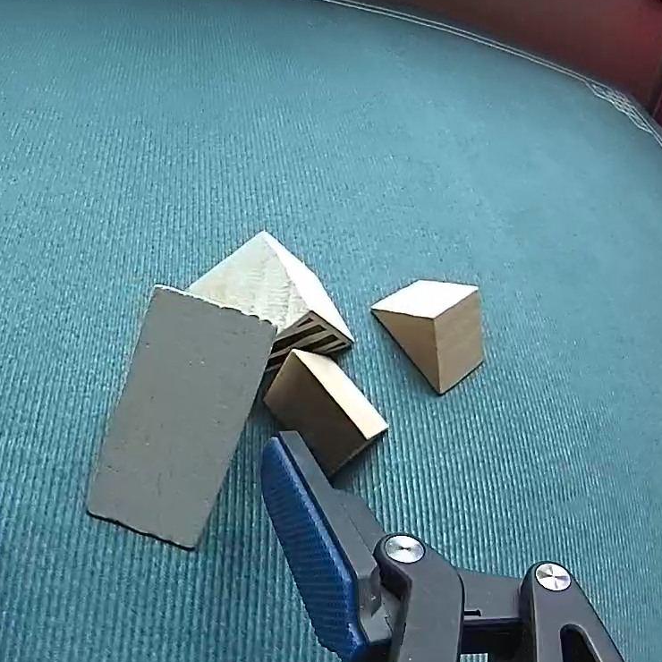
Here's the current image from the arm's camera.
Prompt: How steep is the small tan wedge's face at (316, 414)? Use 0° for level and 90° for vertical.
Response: 84°

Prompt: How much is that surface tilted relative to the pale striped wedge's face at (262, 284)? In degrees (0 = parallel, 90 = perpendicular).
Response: 44°

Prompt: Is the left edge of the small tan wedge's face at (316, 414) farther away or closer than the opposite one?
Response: farther away

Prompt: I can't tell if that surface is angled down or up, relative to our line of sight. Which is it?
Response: down

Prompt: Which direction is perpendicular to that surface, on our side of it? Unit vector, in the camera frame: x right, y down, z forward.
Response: (-0.59, 0.40, -0.70)

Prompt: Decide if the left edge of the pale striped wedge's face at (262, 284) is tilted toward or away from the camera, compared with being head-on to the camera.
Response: away from the camera

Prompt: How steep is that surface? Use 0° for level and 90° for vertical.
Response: 43°

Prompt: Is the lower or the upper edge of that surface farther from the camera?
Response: the upper edge

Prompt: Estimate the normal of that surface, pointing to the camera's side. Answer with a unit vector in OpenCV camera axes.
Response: (-0.31, -0.27, -0.91)

